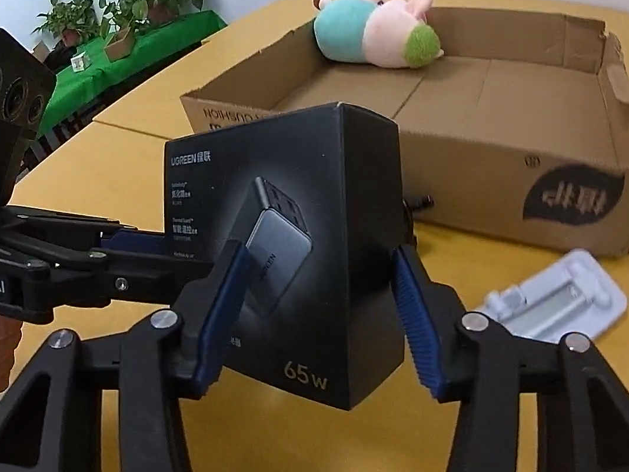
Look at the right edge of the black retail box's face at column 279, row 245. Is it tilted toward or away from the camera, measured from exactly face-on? Toward the camera.
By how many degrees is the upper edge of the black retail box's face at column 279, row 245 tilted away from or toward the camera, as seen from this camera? 7° toward the camera.
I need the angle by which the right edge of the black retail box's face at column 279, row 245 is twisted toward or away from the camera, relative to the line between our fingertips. 37° toward the camera.
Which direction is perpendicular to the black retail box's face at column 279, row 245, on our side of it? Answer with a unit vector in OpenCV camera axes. [-0.60, 0.08, -0.79]
